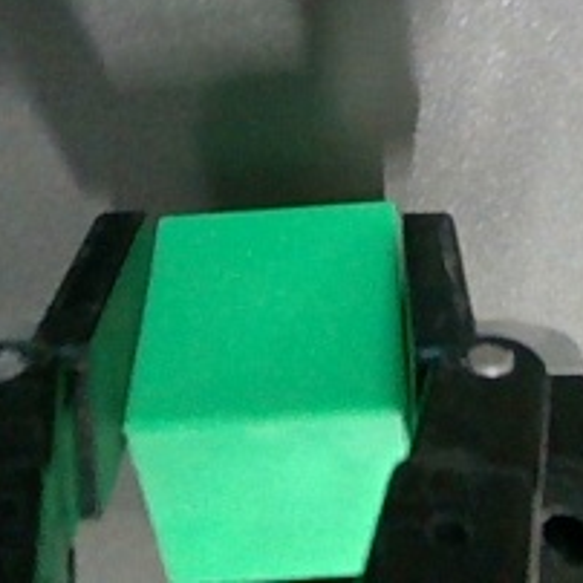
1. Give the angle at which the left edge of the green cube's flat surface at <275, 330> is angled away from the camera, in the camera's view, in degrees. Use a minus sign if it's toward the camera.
4
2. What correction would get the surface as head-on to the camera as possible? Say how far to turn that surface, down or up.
Turn it down by 35°.
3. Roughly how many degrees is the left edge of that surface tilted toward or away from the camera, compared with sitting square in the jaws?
Toward by 1°.
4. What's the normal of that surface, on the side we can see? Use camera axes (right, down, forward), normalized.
x=-0.04, y=-0.59, z=-0.80
